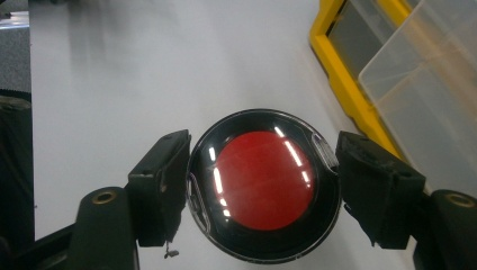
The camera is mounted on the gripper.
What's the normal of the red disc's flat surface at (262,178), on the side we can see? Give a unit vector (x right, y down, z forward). (0.00, -0.43, -0.90)
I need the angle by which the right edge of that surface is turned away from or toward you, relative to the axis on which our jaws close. 0°
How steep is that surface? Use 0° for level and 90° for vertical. 7°
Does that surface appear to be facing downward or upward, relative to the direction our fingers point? Upward
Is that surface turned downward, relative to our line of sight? No
